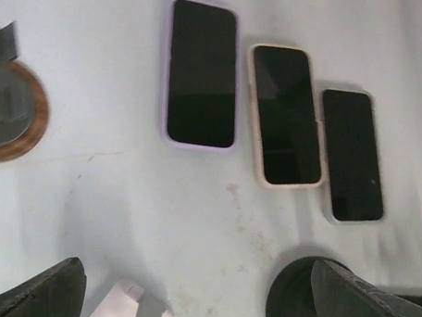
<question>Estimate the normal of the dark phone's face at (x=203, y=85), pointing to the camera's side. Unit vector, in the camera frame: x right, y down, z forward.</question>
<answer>[0.32, -0.26, -0.91]</answer>
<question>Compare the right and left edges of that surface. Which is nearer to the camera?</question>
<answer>left</answer>
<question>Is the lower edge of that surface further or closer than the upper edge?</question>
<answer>closer</answer>
